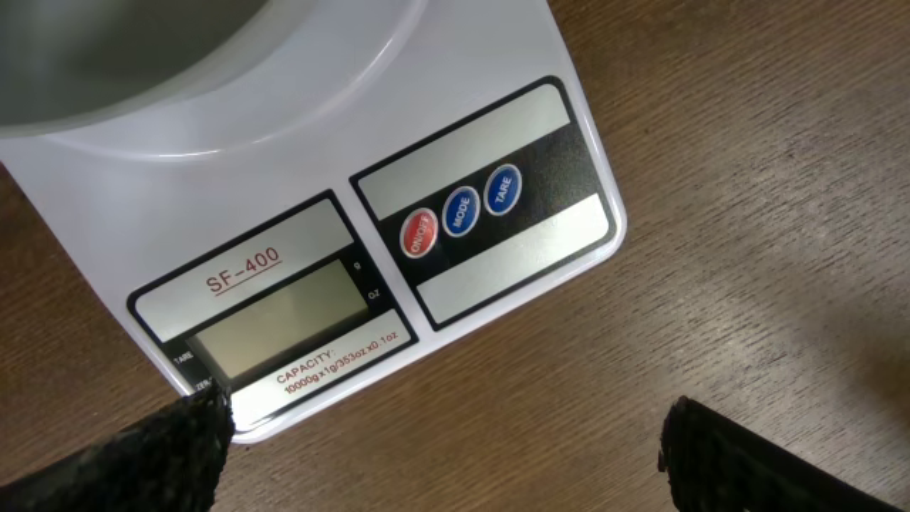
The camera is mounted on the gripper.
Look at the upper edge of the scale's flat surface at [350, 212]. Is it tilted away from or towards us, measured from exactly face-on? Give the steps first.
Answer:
Normal (right, down, forward): [0.15, 0.26, -0.95]
Result: Towards
